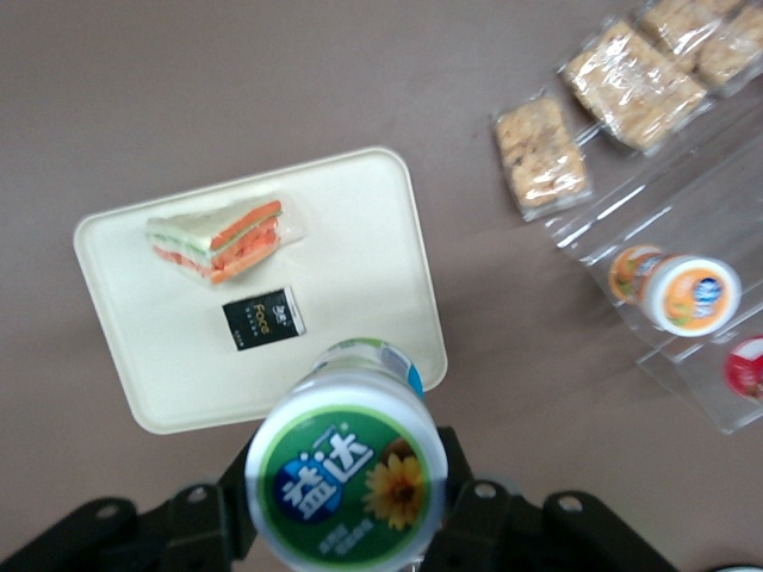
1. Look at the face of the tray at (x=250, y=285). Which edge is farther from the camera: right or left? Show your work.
Normal (right, down, forward): [-0.10, 0.20, -0.97]
Result: the left edge
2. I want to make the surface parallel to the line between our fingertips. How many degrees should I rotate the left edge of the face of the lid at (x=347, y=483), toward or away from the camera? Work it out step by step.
Normal (right, down, forward): [-0.02, 0.00, -1.00]
Line between the fingertips: [1.00, -0.02, -0.02]
Result: 0 degrees
